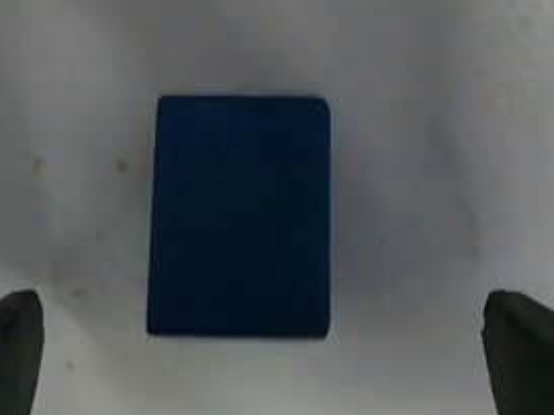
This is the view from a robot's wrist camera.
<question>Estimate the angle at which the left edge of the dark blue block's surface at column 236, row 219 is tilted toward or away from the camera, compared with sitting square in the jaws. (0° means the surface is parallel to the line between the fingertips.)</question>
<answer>3 degrees toward</answer>
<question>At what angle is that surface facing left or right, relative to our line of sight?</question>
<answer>0 degrees</answer>
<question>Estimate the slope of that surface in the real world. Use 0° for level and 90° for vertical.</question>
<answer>43 degrees</answer>
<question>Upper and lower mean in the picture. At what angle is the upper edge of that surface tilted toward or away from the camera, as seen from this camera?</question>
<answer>3 degrees away</answer>
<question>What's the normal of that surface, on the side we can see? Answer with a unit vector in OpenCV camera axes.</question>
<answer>[0.05, -0.07, -1.00]</answer>
